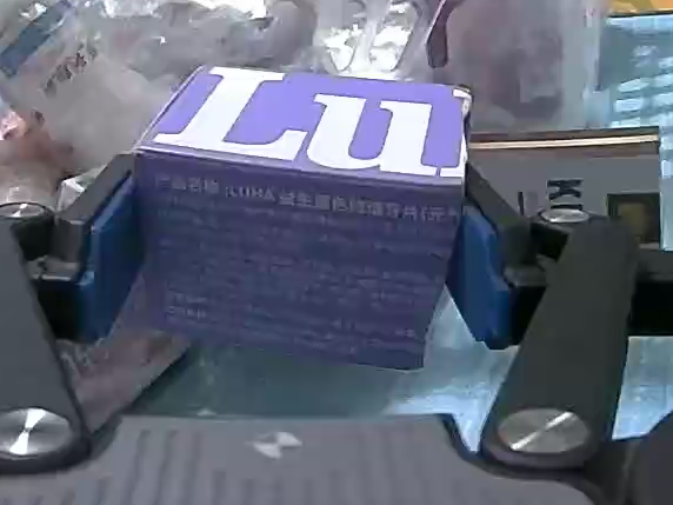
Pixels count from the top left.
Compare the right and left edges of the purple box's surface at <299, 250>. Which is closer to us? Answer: right
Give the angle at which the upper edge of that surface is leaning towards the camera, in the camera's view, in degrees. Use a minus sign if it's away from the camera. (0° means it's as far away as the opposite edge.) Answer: 33
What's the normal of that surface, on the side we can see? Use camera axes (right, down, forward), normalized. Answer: (-0.13, 0.55, -0.83)
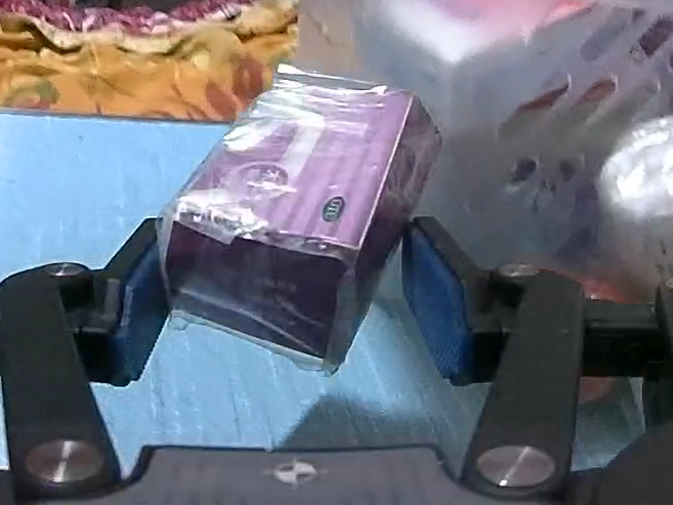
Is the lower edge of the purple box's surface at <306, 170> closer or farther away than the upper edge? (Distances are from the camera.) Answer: closer
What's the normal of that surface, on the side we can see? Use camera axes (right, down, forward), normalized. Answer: (0.03, -0.65, -0.76)
